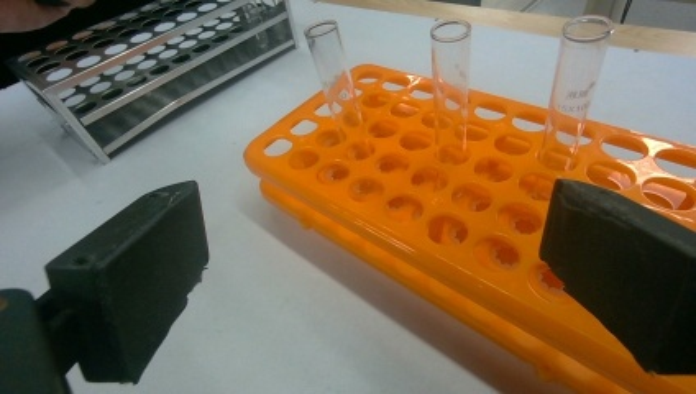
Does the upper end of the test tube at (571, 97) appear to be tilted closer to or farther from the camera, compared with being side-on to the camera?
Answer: closer to the camera
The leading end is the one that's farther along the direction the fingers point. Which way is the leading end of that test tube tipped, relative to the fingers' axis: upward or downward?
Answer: downward
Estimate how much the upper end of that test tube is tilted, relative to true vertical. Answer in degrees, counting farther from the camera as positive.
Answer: -9
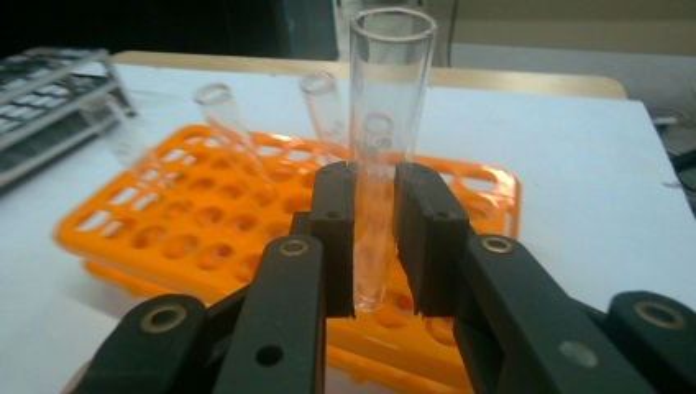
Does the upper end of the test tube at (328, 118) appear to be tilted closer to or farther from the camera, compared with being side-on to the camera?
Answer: closer to the camera
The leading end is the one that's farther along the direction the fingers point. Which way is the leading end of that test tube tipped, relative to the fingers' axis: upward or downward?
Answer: downward
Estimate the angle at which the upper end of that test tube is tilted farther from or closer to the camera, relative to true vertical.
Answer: 3° closer to the camera
